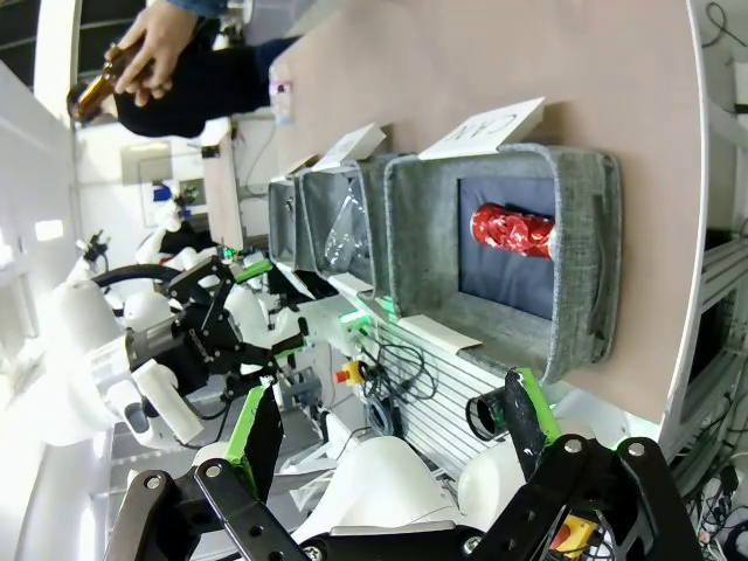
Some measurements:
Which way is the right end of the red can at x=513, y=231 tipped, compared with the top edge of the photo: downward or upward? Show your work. Ends: right x=555, y=243; left x=471, y=219
Result: down
